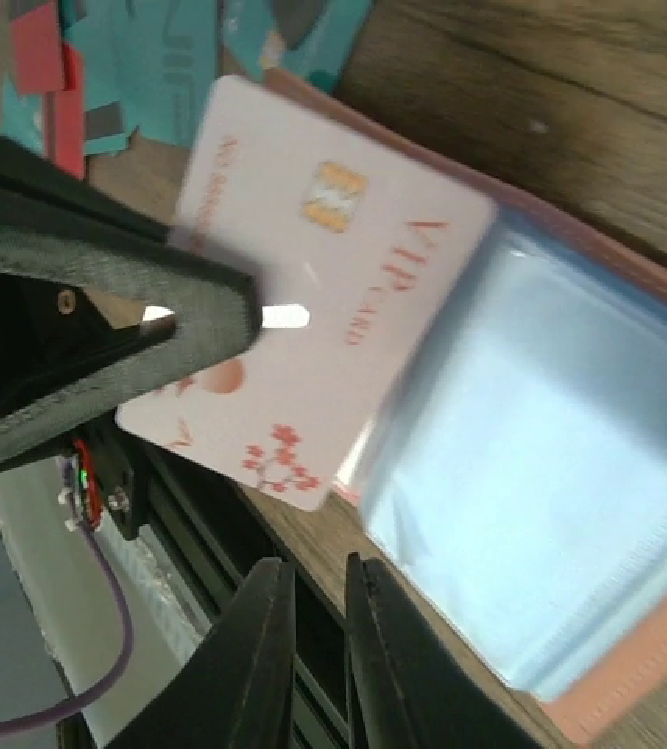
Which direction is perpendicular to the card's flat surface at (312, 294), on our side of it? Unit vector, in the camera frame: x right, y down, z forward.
[-0.16, 0.51, -0.85]
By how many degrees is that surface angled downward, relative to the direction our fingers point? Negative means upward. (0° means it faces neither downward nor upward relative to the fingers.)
6
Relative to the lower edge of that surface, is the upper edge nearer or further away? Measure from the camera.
nearer
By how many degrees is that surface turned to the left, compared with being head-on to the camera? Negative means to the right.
12
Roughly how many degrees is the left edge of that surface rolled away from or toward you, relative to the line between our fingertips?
10 degrees away from me
